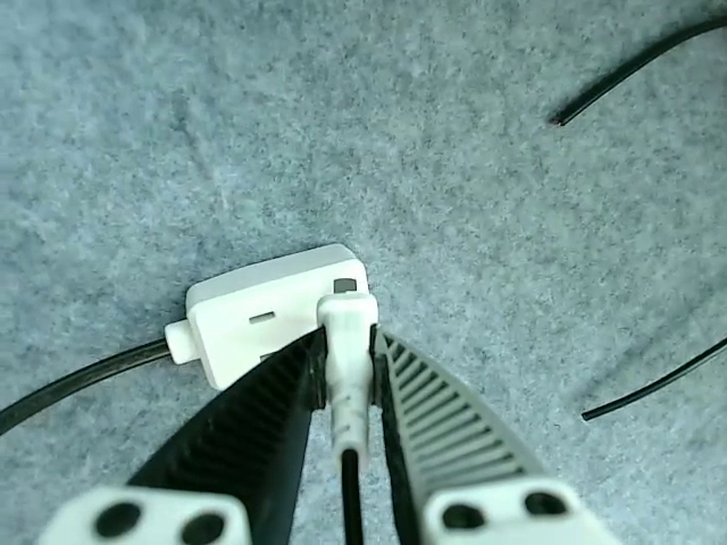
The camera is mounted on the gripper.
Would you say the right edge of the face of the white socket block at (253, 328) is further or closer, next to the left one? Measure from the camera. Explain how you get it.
Normal (right, down, forward): (0.33, 0.29, -0.90)
Result: further
